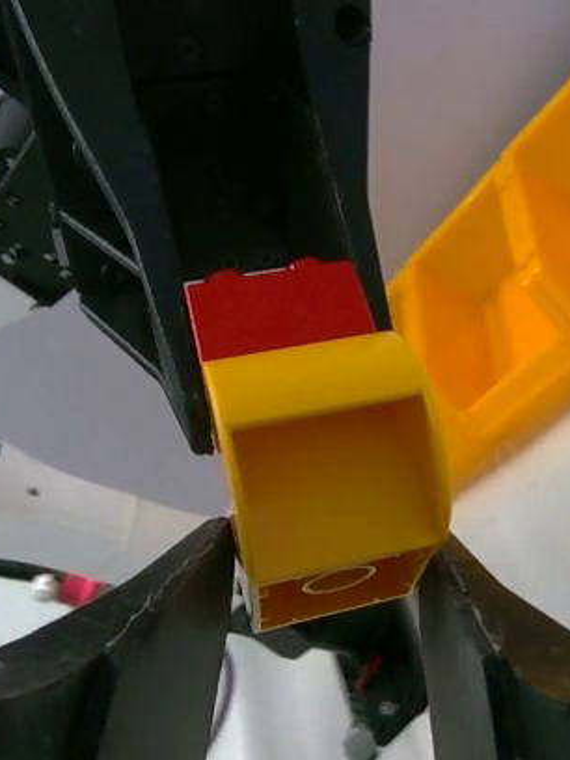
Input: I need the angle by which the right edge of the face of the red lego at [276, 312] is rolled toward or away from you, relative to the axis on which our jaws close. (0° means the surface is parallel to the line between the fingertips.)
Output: 6° away from me
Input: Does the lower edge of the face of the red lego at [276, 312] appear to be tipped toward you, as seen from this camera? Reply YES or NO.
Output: YES
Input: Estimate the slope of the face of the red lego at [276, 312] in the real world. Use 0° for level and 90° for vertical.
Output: 63°
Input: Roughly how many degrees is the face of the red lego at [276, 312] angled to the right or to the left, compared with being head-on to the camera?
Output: 0°
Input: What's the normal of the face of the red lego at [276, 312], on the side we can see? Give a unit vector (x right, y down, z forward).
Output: [0.01, -0.47, -0.88]
